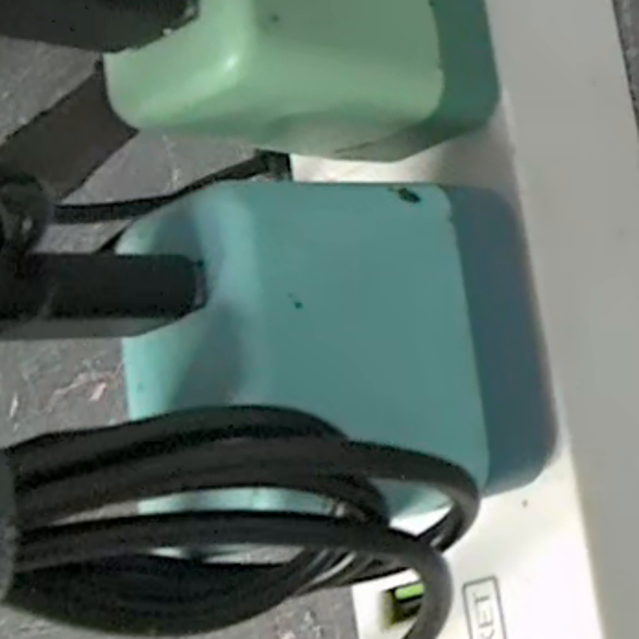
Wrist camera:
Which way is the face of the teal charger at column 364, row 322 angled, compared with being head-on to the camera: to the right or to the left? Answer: To the right
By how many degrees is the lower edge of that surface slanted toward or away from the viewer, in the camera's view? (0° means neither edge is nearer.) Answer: Toward the viewer by 17 degrees
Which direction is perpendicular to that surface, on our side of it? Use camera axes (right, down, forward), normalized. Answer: (0.54, -0.24, -0.81)
